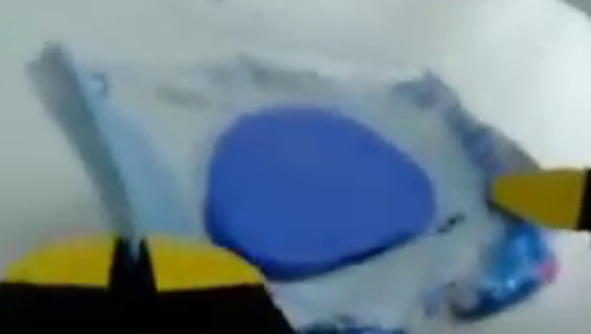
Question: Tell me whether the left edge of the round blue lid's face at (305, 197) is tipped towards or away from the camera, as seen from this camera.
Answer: Towards

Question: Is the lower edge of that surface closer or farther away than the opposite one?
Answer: Closer

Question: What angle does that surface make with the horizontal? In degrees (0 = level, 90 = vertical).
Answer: 8°

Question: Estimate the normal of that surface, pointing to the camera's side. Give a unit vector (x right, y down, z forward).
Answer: [0.44, -0.49, -0.75]

